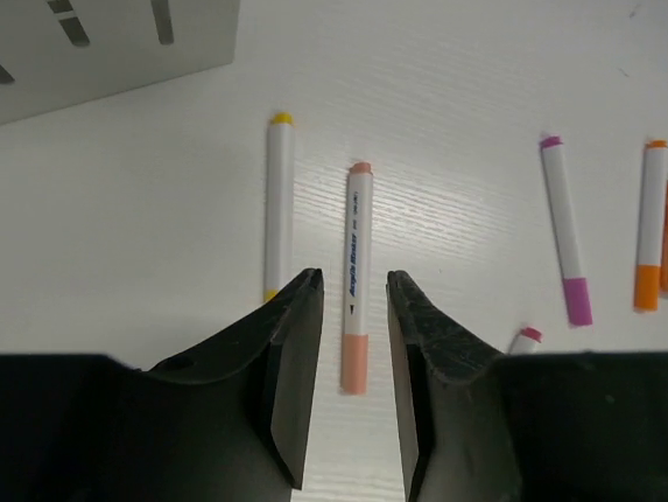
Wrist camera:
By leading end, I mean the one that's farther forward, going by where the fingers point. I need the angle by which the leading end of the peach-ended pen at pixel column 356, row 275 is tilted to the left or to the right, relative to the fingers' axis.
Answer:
right by 3°
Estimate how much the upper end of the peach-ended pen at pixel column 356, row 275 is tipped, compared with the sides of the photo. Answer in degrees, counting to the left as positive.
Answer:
-2
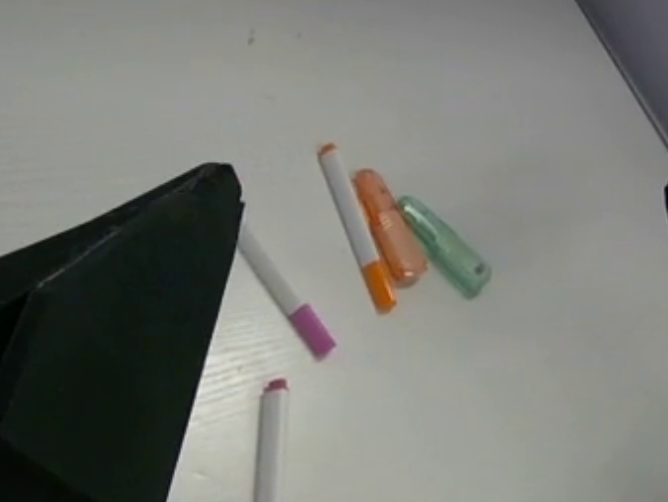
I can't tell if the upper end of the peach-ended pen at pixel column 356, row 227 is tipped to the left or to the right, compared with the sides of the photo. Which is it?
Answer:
left
